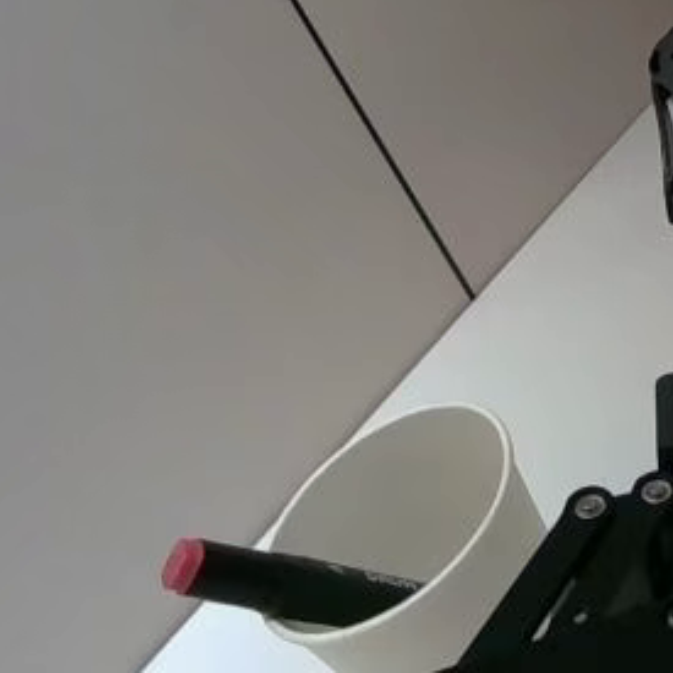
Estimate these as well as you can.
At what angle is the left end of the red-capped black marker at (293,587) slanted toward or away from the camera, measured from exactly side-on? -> Toward by 23 degrees
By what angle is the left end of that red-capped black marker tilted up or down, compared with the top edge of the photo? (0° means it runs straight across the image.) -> Up by 10 degrees
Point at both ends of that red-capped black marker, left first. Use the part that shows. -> (165,564) and (415,608)
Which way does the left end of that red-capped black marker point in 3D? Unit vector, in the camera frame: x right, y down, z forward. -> [-0.88, -0.33, -0.36]
